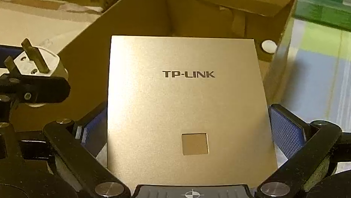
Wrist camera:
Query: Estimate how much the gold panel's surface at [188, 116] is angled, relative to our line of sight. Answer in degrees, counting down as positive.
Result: -17
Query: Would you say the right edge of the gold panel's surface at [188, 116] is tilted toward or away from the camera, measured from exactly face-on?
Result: away
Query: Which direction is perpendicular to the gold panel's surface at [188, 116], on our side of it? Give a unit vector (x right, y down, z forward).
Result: [0.14, -0.35, -0.93]
